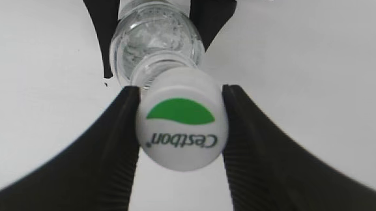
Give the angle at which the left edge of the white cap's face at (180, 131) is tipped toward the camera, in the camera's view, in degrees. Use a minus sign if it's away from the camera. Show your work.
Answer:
Normal (right, down, forward): x=-0.05, y=0.44, z=-0.90
Result: -5
